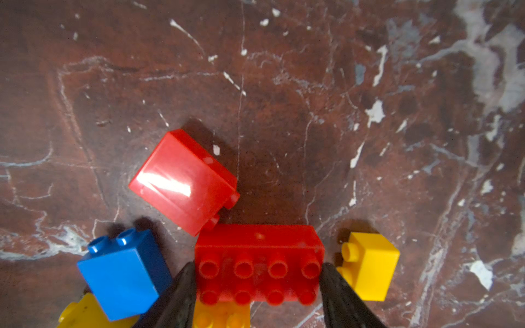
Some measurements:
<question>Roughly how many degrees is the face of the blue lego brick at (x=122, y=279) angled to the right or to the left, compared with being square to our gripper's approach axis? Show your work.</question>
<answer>Normal (right, down, forward): [0.07, 0.26, -0.96]
Fingers: [-0.04, -0.45, 0.89]
Result: 2° right</answer>
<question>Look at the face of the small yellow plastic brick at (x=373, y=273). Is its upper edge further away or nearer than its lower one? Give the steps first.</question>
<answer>Normal (right, down, forward): [0.05, 0.26, -0.96]
Result: nearer</answer>
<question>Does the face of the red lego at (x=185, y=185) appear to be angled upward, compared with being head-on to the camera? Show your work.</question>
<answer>Normal (right, down, forward): [0.07, 0.26, -0.96]
Result: nope</answer>
